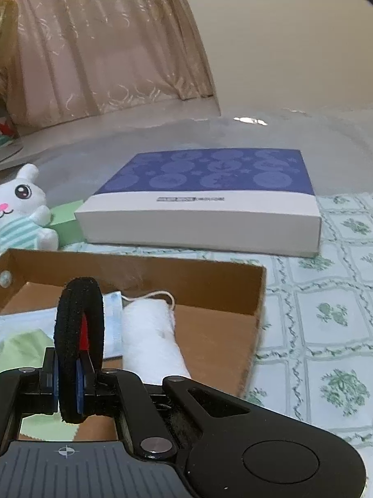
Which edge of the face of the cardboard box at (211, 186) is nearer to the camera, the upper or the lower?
Lower.
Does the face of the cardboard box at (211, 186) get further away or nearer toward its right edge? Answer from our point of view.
Nearer.
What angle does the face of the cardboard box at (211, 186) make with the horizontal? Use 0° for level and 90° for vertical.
1 degree.
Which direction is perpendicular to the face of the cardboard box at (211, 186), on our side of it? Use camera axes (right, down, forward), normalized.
[-0.12, -0.82, -0.56]
